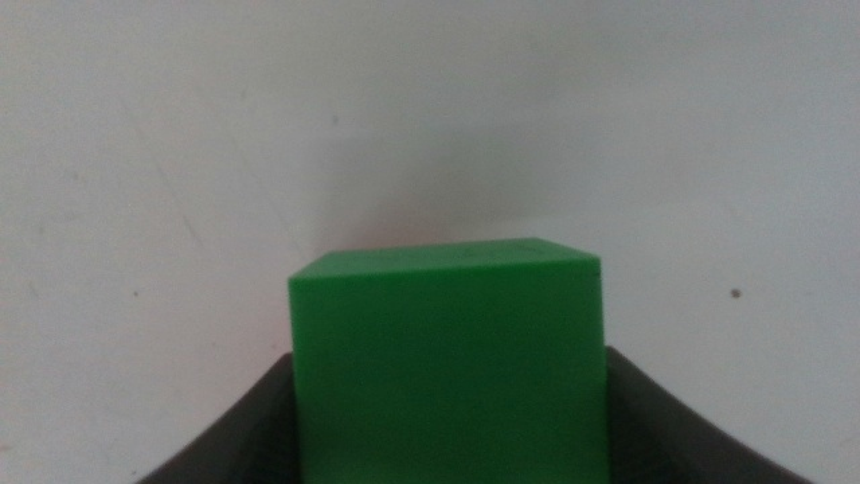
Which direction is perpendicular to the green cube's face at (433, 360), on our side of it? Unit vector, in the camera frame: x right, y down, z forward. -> [0.08, -0.04, -1.00]
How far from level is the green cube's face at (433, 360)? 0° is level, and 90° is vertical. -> 2°.
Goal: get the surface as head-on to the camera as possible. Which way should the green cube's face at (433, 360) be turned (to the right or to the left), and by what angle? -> Turn it 5° left.
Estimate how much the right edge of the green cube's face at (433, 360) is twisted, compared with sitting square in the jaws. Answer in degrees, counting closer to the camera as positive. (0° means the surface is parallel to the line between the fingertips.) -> -5
